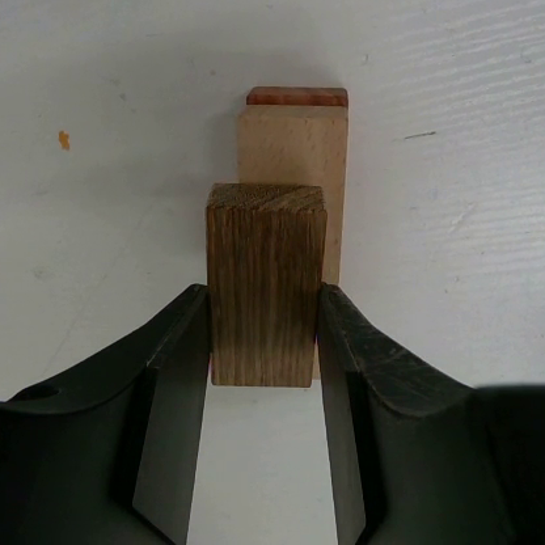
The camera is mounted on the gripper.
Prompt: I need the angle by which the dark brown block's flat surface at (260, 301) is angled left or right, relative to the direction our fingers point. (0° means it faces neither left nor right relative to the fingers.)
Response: Left by 1 degree.

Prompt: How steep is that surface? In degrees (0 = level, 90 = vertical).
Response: 4 degrees.

